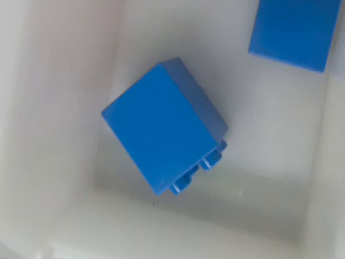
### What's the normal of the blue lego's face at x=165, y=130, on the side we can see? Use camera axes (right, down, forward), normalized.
[-0.26, 0.20, -0.94]

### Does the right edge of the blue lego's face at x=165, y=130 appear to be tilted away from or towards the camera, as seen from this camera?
towards the camera

